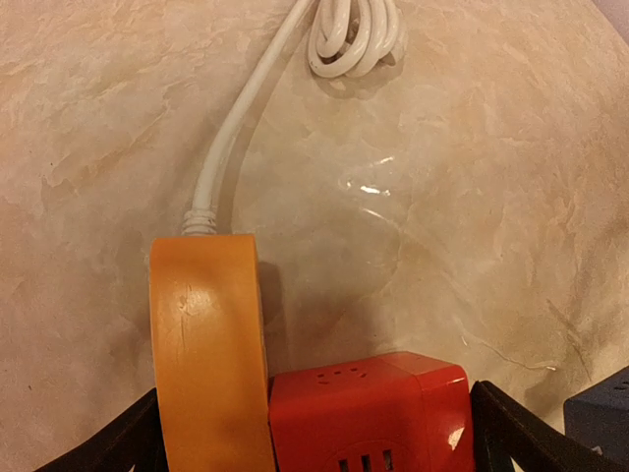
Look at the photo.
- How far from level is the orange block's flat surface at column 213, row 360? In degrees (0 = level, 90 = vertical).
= 1 degree.
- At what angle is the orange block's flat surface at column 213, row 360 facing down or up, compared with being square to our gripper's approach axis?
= 39 degrees up.
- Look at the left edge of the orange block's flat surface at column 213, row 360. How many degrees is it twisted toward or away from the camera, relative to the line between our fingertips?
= 8 degrees toward.
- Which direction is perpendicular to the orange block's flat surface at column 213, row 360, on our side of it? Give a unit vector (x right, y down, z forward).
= (0.12, -0.23, -0.97)
